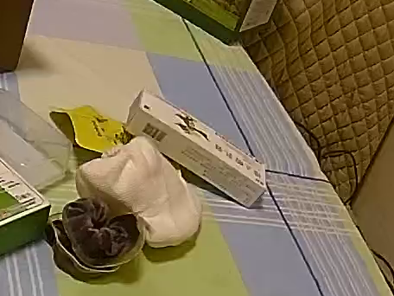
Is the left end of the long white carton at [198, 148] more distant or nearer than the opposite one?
Nearer.
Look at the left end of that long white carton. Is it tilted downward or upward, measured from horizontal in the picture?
Up.
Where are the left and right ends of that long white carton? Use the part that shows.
[130, 102] and [264, 195]
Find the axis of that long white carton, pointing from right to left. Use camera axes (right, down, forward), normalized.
[-0.82, -0.55, -0.16]
